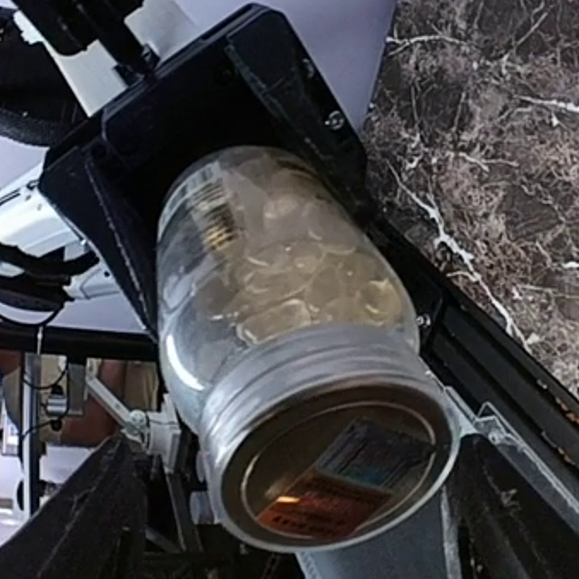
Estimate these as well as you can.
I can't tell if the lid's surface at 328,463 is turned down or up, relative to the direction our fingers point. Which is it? up
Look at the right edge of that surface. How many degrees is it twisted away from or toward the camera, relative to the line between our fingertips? 12 deg away
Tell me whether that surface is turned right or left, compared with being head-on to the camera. right
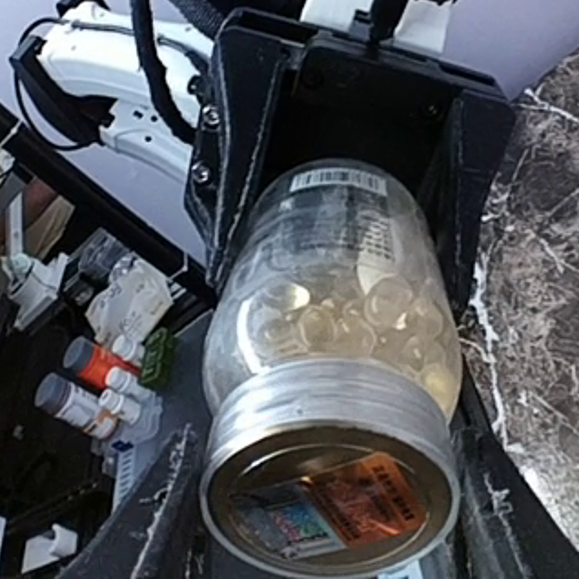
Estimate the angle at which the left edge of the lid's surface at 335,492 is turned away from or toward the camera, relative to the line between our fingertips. 2 deg away
